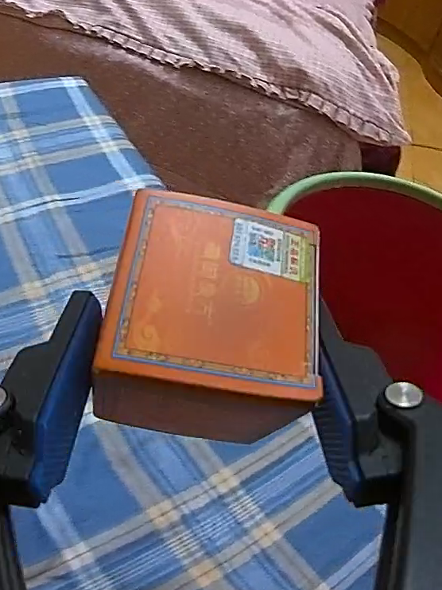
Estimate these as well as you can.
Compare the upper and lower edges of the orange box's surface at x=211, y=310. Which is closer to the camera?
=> the lower edge
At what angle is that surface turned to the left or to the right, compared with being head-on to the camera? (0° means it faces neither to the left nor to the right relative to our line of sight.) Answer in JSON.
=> {"direction": "right", "degrees": 9}
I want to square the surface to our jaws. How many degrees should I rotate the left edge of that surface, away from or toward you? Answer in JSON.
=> {"turn": "away", "degrees": 7}
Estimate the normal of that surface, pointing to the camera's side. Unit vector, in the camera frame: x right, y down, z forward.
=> [0.17, -0.39, -0.90]
